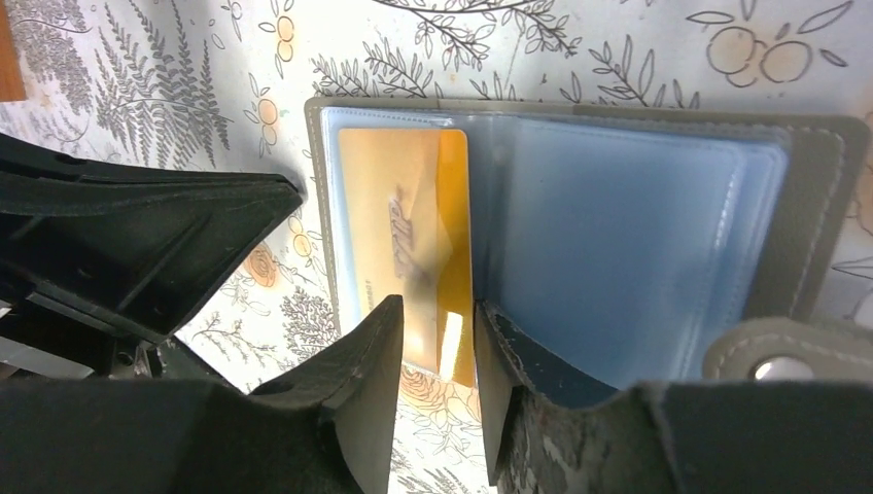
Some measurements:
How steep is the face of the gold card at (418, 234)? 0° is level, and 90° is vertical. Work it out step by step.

Normal (right, down, forward): x=-0.61, y=0.29, z=-0.74
Up: x=-0.58, y=0.30, z=-0.76
Result: 2 degrees.

